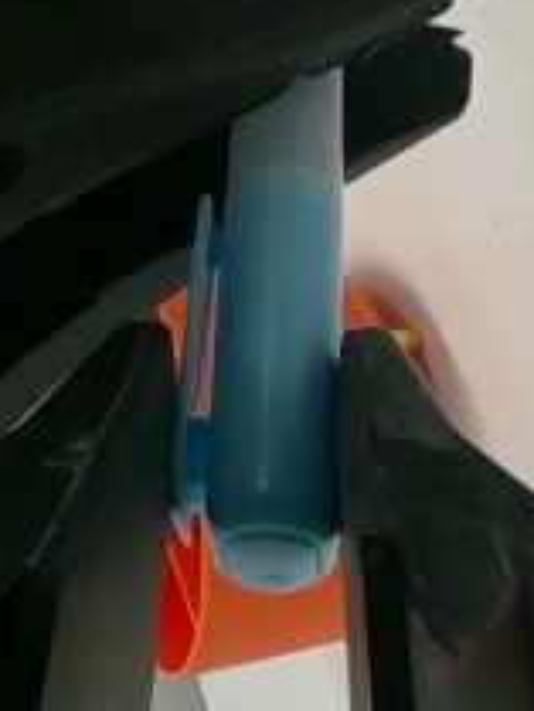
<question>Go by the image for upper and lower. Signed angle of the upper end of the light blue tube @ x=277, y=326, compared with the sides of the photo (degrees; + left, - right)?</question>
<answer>-3</answer>
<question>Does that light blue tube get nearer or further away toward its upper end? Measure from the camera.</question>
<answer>Further away</answer>
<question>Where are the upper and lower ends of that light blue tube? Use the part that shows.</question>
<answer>x=291, y=70 and x=262, y=590</answer>
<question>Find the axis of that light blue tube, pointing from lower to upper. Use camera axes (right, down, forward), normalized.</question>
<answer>[0.05, -0.93, 0.37]</answer>
